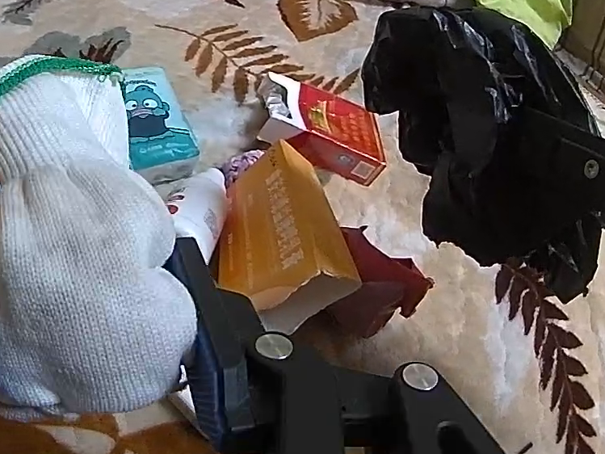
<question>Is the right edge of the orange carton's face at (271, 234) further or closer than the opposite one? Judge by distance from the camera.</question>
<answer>closer</answer>
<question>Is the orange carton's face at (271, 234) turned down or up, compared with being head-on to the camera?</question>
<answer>up</answer>
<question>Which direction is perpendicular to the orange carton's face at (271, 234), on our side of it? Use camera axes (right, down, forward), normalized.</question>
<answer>(-0.55, -0.60, -0.58)</answer>
